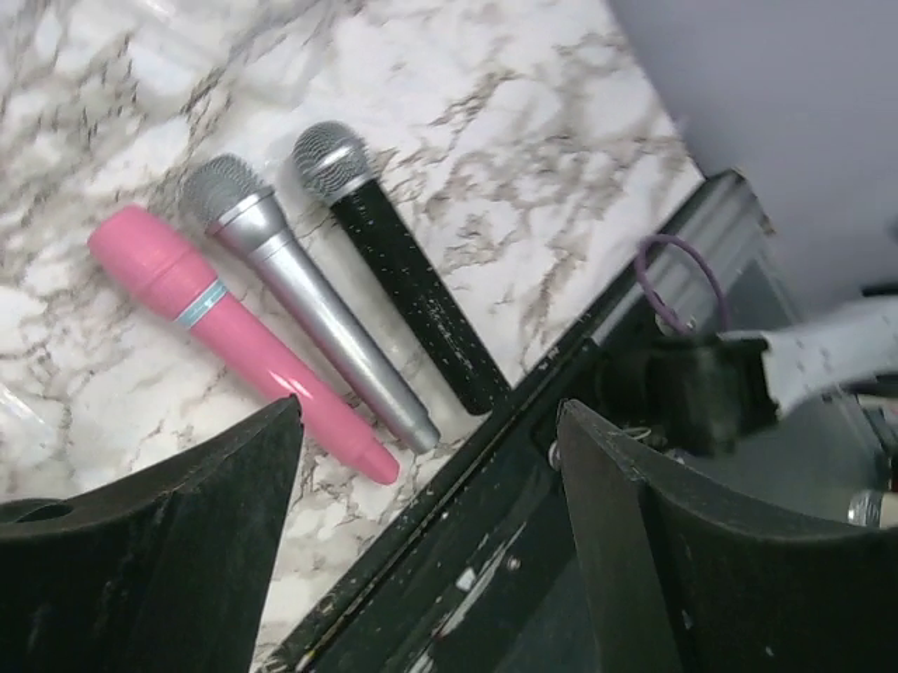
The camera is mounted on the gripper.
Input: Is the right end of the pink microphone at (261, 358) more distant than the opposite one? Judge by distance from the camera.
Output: Yes
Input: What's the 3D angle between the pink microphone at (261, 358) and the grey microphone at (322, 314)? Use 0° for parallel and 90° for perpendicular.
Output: 7 degrees
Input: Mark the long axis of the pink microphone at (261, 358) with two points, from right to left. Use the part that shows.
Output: (397, 477) and (105, 220)
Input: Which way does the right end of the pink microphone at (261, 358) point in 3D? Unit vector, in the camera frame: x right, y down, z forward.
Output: x=0.63, y=0.68, z=0.37
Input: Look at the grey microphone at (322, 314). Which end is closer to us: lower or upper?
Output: The upper end
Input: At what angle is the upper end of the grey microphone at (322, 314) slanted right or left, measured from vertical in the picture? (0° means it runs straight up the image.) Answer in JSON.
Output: {"direction": "left", "degrees": 39}
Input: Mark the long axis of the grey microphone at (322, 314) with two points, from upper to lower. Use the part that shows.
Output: (202, 164) and (430, 449)
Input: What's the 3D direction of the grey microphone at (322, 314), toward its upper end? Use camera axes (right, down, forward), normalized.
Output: x=-0.55, y=-0.77, z=-0.33
